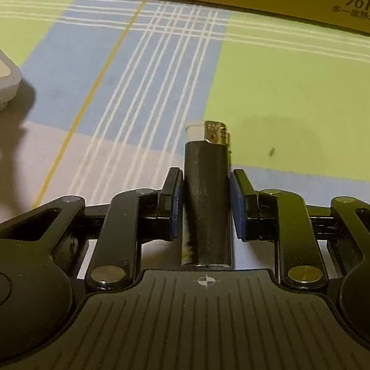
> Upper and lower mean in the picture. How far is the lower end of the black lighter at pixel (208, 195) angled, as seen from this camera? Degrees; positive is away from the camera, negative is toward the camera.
-38
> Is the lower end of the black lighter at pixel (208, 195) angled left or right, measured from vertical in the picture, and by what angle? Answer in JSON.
{"direction": "right", "degrees": 3}
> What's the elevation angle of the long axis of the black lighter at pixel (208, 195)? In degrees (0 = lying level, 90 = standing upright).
15 degrees.
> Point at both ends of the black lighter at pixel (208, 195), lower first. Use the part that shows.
(212, 268) and (204, 121)
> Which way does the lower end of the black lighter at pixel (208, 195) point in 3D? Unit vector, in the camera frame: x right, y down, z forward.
(-0.01, 0.79, -0.62)
